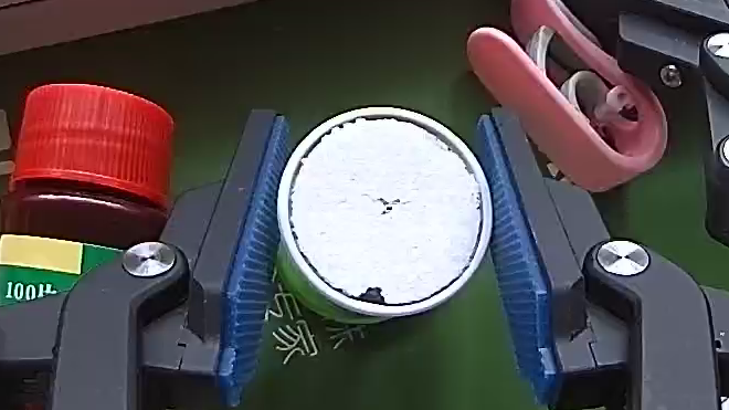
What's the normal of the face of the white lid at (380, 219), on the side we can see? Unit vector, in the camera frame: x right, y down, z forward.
(0.23, -0.20, -0.95)

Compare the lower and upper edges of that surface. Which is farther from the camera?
upper

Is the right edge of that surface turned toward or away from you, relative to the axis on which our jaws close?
away

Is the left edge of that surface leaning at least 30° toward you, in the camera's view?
no

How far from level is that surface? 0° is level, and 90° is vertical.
2°

